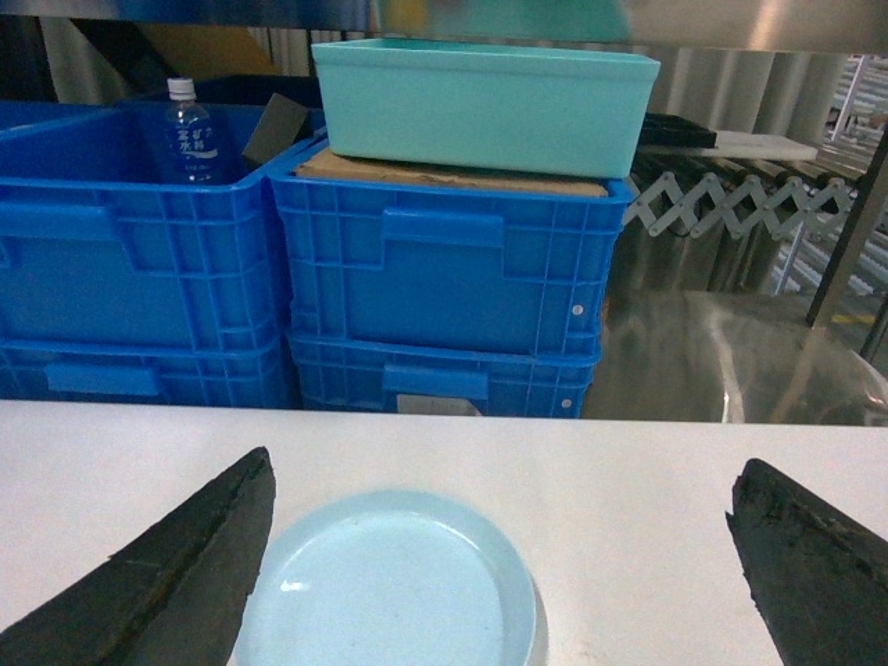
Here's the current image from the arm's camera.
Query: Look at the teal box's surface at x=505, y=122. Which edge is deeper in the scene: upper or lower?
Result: The lower edge.
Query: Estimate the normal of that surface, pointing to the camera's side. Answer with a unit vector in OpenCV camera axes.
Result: (-0.18, 0.55, -0.81)
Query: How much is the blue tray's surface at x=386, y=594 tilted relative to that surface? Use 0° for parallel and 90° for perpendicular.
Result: 84°.
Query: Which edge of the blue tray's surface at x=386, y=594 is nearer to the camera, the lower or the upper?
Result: The lower edge.
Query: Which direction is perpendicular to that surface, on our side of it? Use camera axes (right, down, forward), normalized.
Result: (0.03, -0.88, -0.48)
